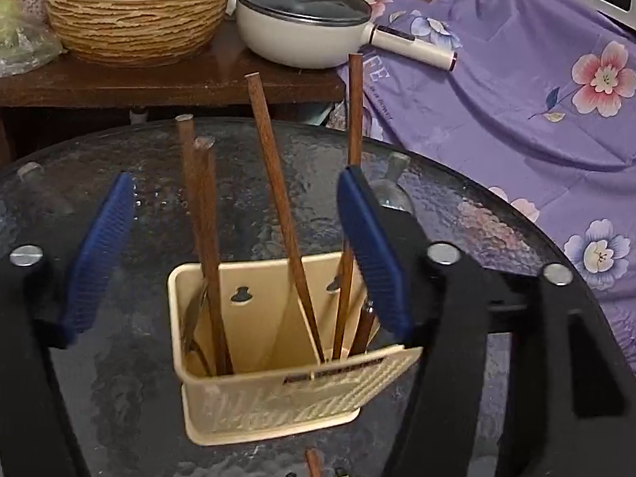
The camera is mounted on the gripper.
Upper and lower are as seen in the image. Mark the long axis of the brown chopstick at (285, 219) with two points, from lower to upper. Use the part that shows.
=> (320, 362) and (250, 73)
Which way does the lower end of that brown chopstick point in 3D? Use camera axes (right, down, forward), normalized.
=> (0.19, 0.86, 0.48)
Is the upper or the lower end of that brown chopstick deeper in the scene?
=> lower
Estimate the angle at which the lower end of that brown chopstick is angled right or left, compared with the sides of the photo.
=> 14° right
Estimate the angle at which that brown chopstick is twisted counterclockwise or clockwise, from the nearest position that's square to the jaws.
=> 15° counterclockwise
